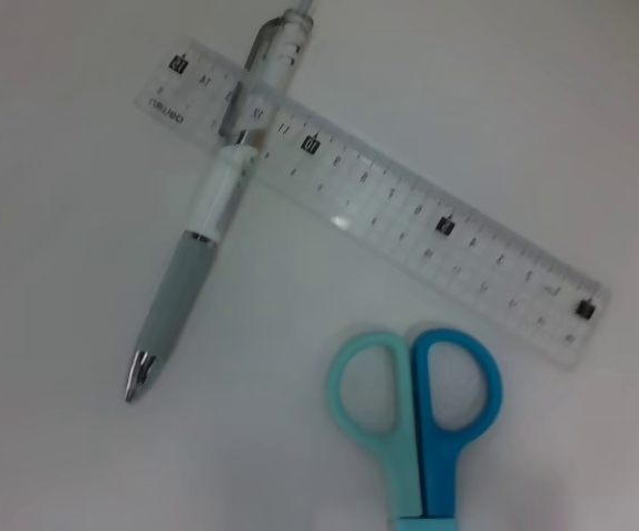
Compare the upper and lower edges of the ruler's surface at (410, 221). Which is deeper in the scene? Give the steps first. Normal (right, down, forward): [0.02, -0.18, -0.98]
Result: Upper
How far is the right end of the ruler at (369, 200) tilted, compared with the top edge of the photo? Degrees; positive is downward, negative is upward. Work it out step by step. Ends: right (595, 335); left (152, 68)
Result: 31
